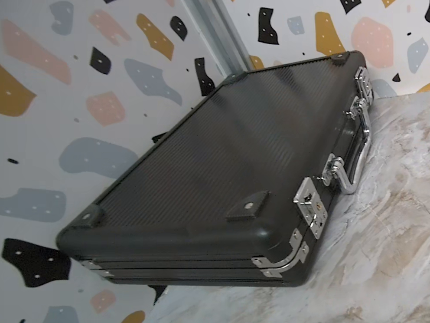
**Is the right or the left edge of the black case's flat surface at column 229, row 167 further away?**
left

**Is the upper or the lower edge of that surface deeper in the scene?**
upper

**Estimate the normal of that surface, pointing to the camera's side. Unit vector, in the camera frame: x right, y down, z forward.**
x=-0.51, y=-0.78, z=-0.38

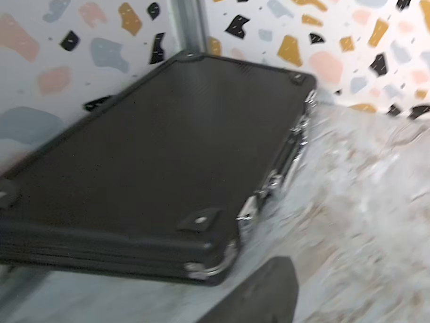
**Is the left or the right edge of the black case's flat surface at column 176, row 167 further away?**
left

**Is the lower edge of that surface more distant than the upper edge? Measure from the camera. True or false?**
false

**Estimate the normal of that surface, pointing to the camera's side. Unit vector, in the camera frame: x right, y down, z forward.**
x=-0.13, y=-0.71, z=-0.69

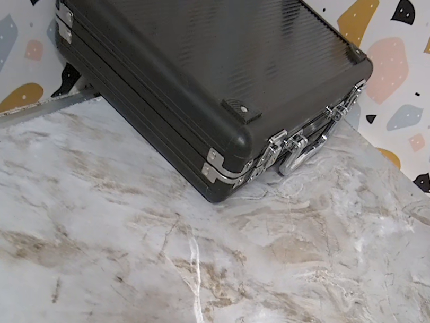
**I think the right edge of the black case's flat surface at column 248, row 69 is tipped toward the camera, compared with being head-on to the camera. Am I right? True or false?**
false

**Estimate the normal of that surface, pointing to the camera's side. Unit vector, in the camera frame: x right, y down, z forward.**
x=0.39, y=-0.74, z=-0.55

